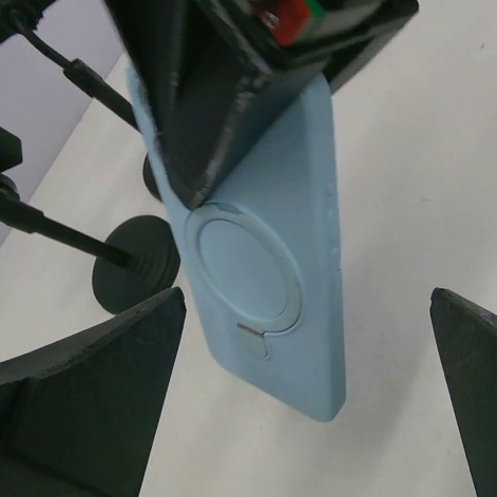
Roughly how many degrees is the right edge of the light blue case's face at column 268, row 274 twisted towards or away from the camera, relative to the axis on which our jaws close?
32° towards
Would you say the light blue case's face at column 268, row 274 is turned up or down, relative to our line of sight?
Down
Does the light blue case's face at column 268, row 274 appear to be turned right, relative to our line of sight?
Nope
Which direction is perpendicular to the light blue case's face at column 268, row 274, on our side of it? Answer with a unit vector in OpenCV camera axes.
x=-0.62, y=0.52, z=-0.58
